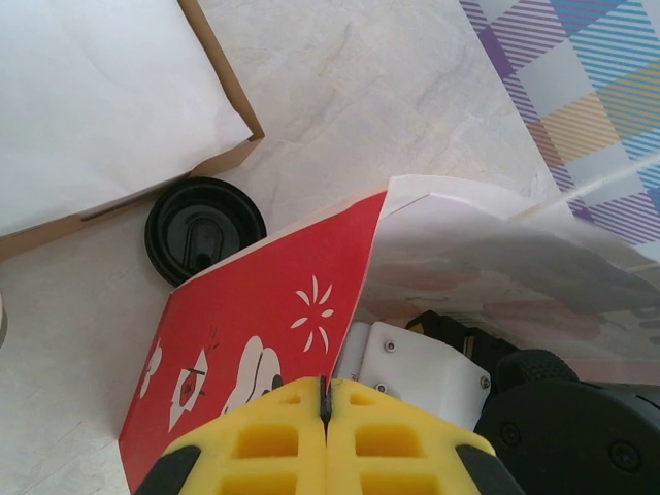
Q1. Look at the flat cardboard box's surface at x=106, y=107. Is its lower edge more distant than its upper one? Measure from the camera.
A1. No.

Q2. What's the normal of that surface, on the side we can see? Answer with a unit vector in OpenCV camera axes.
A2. (0.49, -0.20, -0.85)

